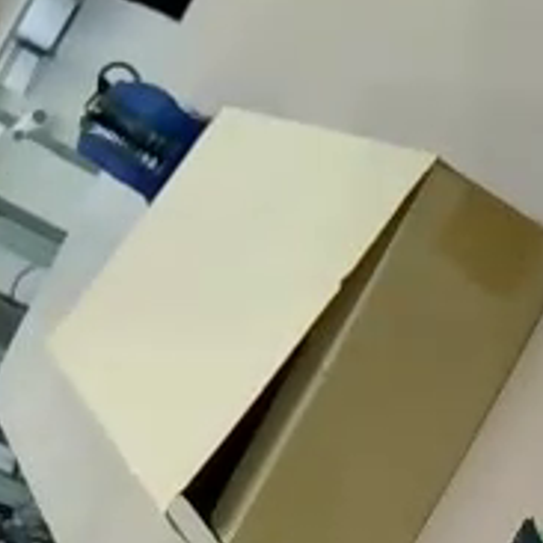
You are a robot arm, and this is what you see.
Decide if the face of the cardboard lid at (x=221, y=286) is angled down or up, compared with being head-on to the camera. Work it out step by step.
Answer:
Normal (right, down, forward): [-0.72, -0.54, -0.44]
Result: Up.
